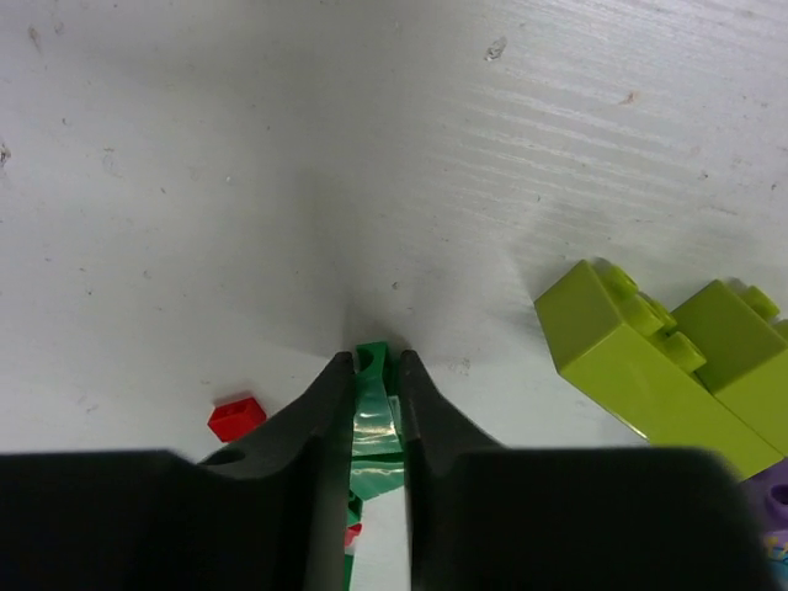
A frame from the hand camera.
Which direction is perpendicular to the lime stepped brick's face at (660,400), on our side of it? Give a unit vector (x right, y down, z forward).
[-0.06, 0.48, -0.87]
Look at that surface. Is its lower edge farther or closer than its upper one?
Farther.
